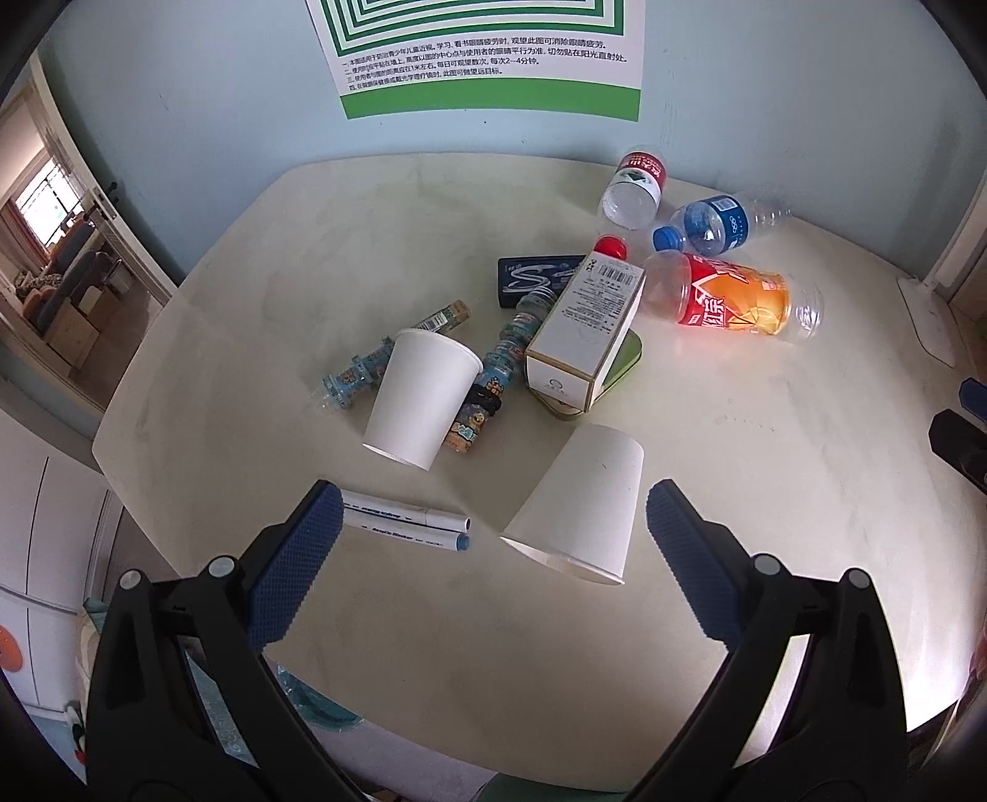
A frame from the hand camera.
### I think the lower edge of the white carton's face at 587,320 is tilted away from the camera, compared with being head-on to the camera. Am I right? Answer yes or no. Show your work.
Normal (right, down, forward): (-0.11, -0.45, -0.89)
Result: no

